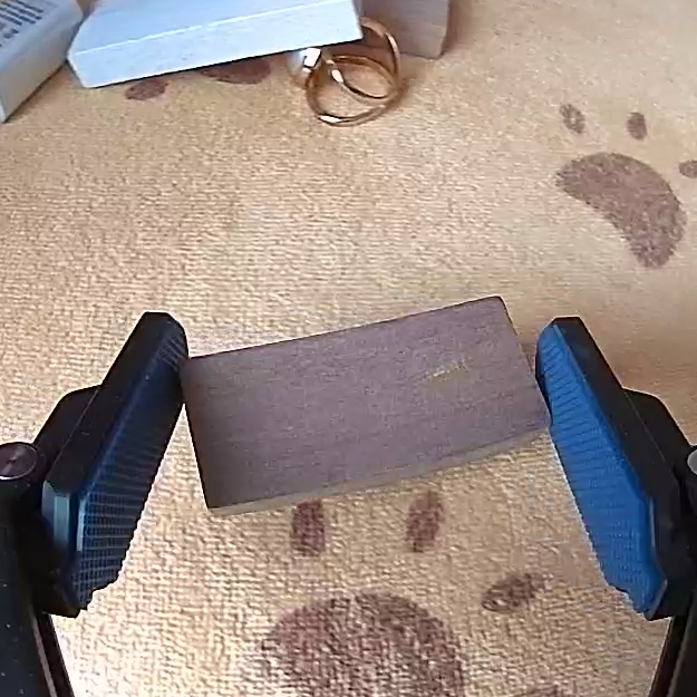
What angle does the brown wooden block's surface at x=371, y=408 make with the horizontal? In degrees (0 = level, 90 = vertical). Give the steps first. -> Normal (right, down, forward): x=0.08, y=-0.29, z=-0.95
Up: x=0.12, y=-0.43, z=-0.90
Result: 9 degrees
